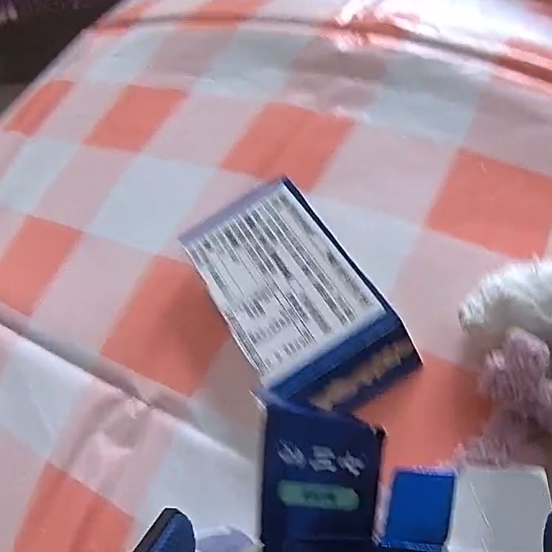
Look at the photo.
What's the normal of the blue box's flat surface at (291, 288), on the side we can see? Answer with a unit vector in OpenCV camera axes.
[-0.23, -0.50, -0.83]

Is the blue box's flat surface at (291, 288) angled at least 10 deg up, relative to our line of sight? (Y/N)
Y

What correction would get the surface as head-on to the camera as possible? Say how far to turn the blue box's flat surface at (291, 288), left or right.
Turn it right by 14 deg

